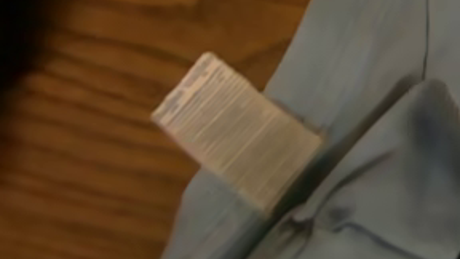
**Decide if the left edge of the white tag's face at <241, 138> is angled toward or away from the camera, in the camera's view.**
away

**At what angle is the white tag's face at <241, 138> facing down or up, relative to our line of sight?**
3 degrees up

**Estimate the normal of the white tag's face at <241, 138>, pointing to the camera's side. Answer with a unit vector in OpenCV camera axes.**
x=-0.47, y=-0.06, z=-0.88

